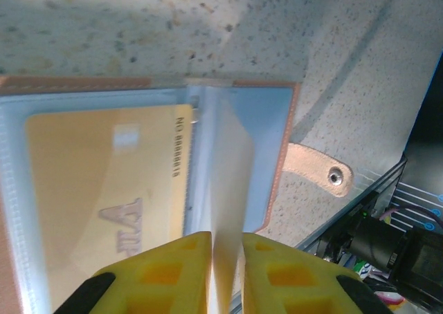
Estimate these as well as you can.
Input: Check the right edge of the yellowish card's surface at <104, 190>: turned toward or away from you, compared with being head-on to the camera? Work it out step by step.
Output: Normal (right, down, forward): x=0.68, y=0.34, z=-0.65
Result: away
